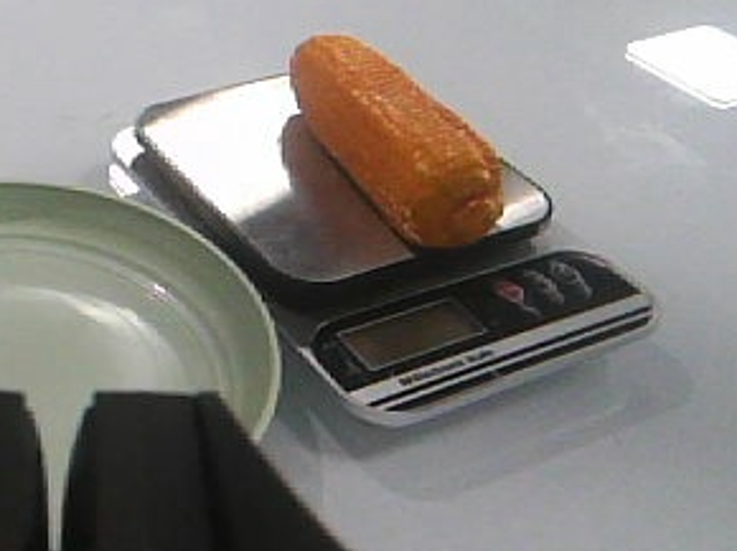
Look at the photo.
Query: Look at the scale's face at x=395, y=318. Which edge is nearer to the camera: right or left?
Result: left
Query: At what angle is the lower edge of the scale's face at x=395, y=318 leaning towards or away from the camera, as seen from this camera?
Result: towards by 47 degrees
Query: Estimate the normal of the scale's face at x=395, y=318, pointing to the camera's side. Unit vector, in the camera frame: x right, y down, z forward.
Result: (0.24, -0.73, -0.64)
